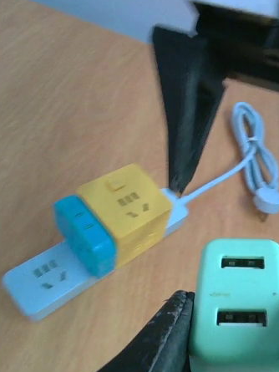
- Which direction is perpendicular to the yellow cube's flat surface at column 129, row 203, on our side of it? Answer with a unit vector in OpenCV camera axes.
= (0.12, -0.60, -0.79)
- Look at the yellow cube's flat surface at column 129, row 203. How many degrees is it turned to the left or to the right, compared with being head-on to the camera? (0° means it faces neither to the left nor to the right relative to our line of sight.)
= 7 deg right
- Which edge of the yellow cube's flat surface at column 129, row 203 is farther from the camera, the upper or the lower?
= upper
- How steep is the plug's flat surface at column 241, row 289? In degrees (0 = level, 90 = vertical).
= 22 deg
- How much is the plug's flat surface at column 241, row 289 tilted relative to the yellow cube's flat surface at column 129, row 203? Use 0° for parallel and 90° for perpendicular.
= 22 deg
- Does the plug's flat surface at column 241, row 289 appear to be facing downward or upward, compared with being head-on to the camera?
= up
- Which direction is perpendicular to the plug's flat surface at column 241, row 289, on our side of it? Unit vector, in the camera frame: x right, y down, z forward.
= (-0.16, -0.79, -0.60)
